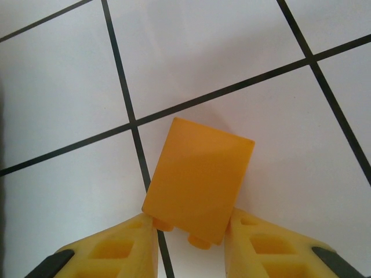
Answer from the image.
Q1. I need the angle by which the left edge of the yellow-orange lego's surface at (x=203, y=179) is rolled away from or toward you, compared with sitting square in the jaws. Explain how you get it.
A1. Normal (right, down, forward): [-0.11, -0.25, -0.96]
Line between the fingertips: [1.00, -0.02, -0.01]
Result: Away by 5 deg.

